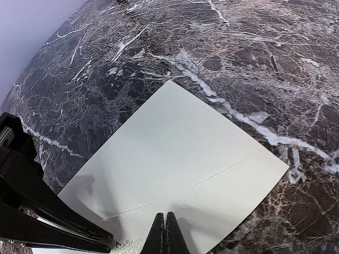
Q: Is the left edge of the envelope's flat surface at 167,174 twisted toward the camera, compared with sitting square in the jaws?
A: no
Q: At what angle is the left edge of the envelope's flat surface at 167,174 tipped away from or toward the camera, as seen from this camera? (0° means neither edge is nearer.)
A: 23 degrees away
